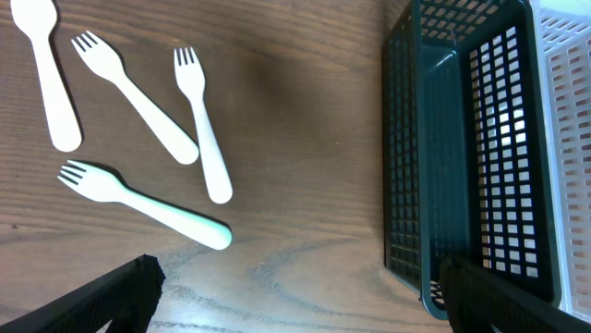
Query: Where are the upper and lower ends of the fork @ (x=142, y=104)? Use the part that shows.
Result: (x=78, y=35) and (x=194, y=160)
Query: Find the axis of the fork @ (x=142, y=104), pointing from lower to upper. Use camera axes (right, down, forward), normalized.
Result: x=-0.67, y=-0.74, z=-0.04
